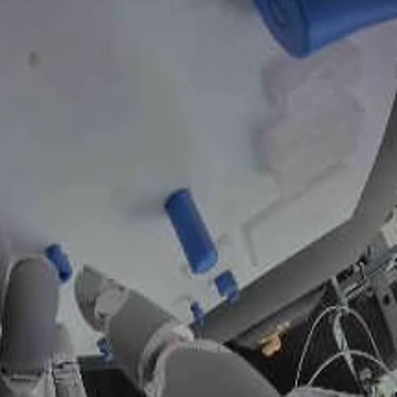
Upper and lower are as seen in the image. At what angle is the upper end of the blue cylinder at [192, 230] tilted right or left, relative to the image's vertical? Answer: left by 25 degrees
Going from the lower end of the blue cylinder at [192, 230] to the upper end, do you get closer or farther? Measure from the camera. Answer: farther
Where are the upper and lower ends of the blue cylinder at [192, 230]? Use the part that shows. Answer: [173, 192] and [209, 269]
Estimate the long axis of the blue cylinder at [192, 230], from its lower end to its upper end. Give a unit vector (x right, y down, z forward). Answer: x=-0.45, y=-0.72, z=0.53
